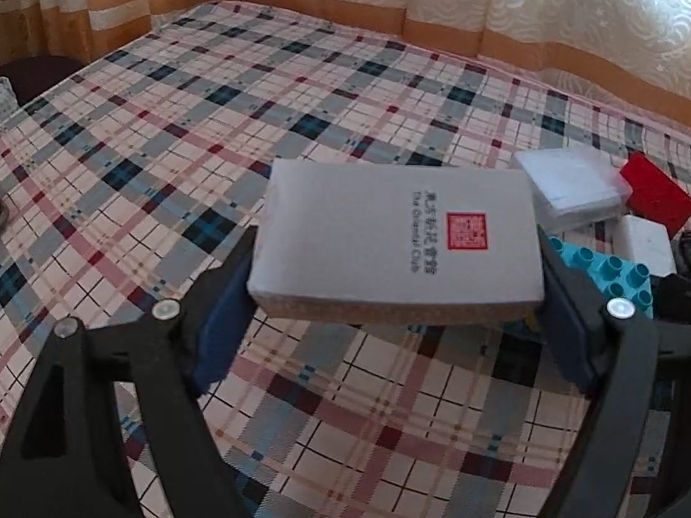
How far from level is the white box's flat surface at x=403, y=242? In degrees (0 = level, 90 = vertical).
16°
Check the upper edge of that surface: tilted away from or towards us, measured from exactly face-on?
away
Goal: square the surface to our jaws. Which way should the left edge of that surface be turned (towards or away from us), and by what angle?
turn it away from us by 2°
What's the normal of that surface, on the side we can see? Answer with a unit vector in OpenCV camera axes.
x=-0.06, y=-0.33, z=-0.94
